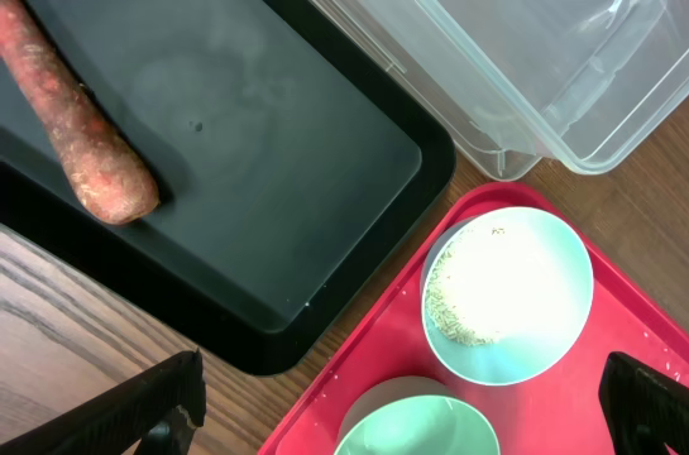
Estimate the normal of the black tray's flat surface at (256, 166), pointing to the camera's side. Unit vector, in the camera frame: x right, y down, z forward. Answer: x=0.08, y=0.18, z=-0.98
